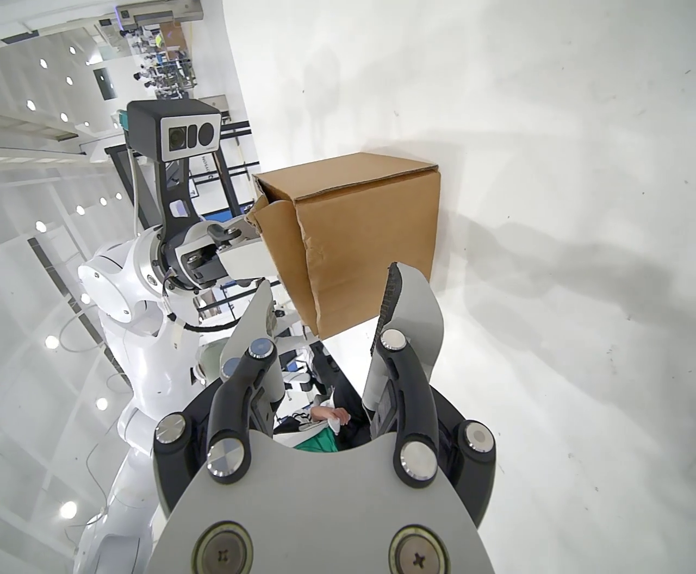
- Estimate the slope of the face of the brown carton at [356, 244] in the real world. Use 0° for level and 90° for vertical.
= 86°.
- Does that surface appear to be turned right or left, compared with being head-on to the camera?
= Right.
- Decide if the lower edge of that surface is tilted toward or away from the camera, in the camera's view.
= Away from the camera.
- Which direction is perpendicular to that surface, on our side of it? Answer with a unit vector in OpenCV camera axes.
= [0.42, 0.52, -0.74]
